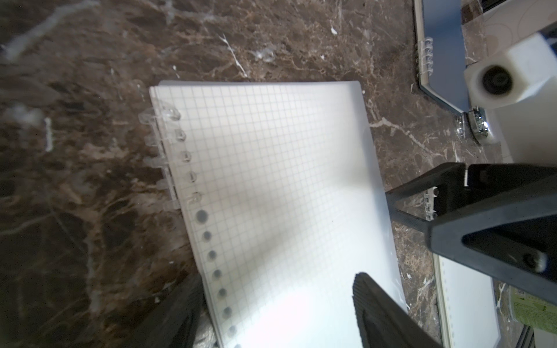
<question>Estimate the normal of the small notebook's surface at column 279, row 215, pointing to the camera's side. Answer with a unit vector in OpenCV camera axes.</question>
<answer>(0.52, -0.09, -0.85)</answer>
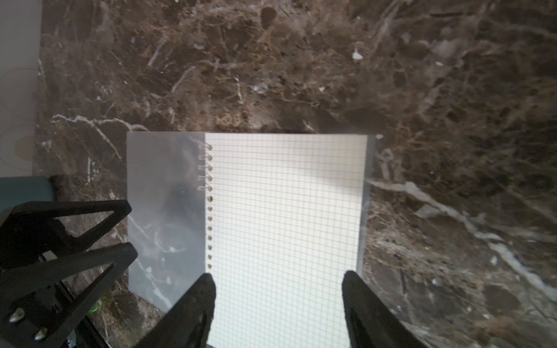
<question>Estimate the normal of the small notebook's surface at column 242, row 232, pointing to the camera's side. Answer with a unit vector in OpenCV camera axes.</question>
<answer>(-0.41, 0.06, -0.91)</answer>
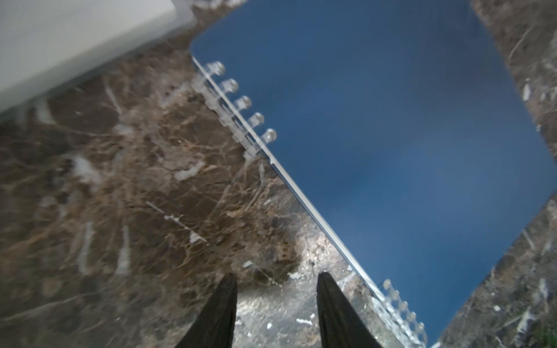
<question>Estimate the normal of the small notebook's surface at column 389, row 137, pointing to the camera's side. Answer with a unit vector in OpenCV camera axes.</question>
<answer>(0.21, 0.04, -0.98)</answer>
